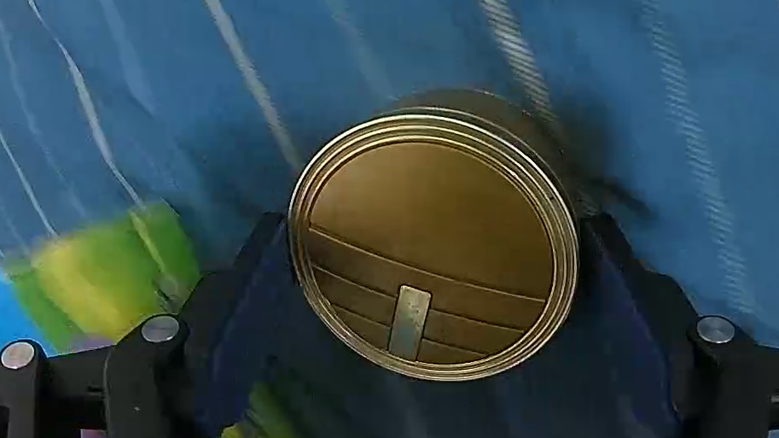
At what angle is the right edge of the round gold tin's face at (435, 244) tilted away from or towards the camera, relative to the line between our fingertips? towards by 15°
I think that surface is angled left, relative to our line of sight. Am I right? yep
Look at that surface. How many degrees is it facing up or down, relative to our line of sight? down by 29°
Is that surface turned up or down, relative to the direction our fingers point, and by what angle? up by 3°
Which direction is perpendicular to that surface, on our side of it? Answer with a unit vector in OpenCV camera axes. [-0.32, 0.43, -0.84]
